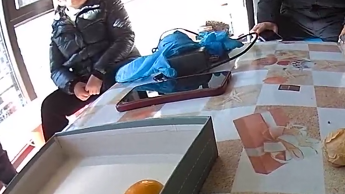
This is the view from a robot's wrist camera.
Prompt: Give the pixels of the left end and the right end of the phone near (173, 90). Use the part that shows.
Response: (115, 103) and (232, 81)

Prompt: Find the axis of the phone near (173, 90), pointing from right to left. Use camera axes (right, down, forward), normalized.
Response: (-0.93, 0.14, 0.34)

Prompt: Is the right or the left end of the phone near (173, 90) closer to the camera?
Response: right

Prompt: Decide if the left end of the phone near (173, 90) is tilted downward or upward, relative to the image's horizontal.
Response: down

